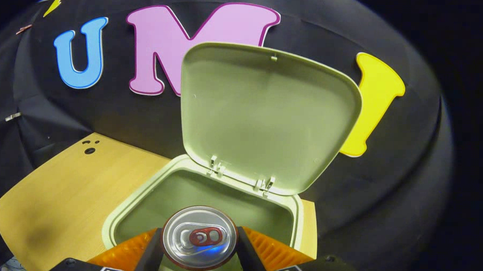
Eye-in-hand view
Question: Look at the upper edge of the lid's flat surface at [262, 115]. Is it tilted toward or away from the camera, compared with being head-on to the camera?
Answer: toward

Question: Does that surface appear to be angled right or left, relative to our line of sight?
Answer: left

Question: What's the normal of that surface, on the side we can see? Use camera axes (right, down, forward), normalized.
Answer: [-0.31, 0.48, -0.82]

